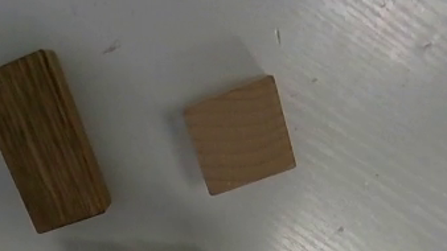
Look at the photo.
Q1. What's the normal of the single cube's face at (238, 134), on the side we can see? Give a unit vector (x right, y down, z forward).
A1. [0.03, 0.12, -0.99]

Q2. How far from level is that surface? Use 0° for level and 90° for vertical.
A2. 1 degree

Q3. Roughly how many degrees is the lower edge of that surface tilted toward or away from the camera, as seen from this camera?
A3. 8 degrees away from the camera

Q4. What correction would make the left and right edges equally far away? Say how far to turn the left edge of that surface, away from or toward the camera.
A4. Turn it 3 degrees away from the camera

